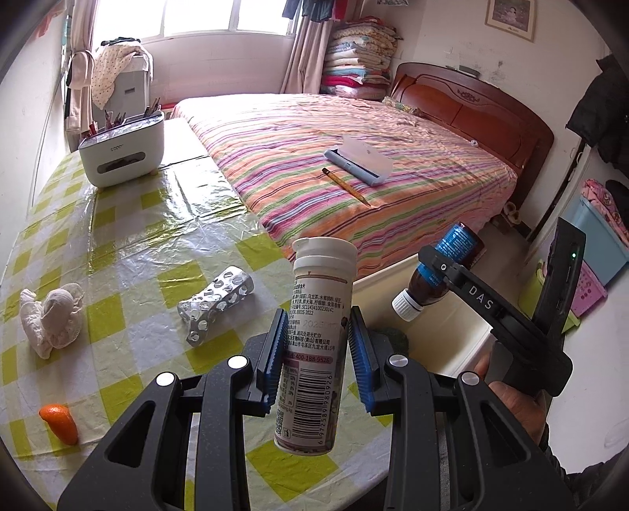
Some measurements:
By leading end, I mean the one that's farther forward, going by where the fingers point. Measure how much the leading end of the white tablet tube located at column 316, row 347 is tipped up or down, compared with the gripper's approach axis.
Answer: Up by 54°
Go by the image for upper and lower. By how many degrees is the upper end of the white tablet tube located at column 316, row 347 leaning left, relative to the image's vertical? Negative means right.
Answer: -7
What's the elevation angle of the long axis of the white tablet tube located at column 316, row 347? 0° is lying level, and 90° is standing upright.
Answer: 25°
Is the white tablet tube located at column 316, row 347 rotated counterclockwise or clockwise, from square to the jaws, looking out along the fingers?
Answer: Clockwise
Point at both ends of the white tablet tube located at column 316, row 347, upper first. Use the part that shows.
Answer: column 329, row 237 and column 301, row 455
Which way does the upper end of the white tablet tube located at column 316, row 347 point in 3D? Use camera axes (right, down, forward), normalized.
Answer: [0.13, -0.93, 0.36]
